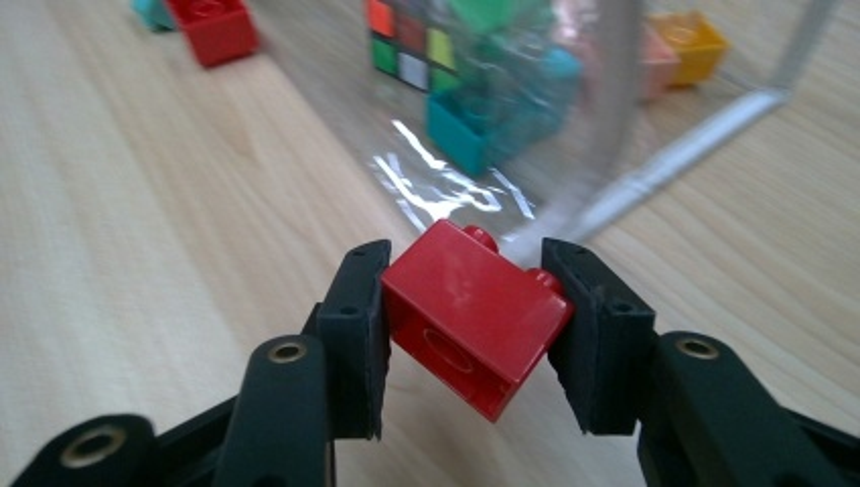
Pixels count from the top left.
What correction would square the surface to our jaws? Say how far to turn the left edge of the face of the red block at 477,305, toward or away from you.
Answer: Turn it away from me by 2°.
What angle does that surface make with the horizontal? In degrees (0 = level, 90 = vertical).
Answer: 1°.
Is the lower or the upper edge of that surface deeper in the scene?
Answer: Upper.
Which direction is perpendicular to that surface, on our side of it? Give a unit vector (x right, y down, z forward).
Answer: (0.05, -0.56, -0.83)
